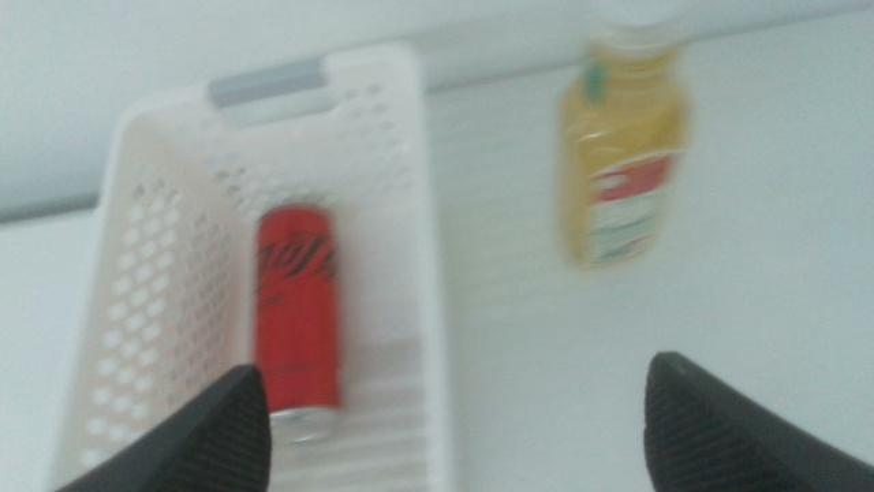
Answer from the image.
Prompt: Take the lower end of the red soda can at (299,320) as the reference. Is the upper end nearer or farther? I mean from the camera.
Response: Farther.

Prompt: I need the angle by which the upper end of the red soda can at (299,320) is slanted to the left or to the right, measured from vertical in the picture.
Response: Left by 3 deg.

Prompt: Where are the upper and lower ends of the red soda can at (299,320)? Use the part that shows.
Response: (293,205) and (305,440)

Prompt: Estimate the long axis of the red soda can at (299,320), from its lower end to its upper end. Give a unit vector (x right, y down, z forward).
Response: (-0.17, -0.81, 0.55)

